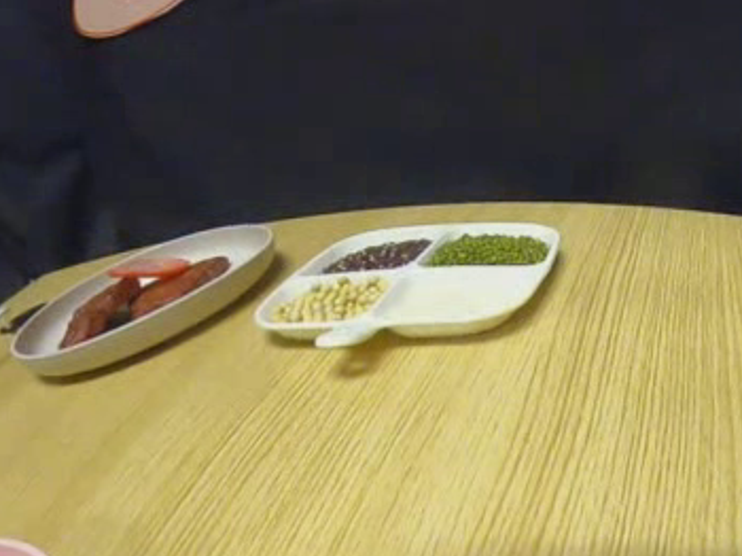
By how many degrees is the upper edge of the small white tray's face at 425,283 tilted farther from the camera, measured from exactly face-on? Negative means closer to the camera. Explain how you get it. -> Normal (right, down, forward): (-0.25, -0.90, -0.35)
Result: 67
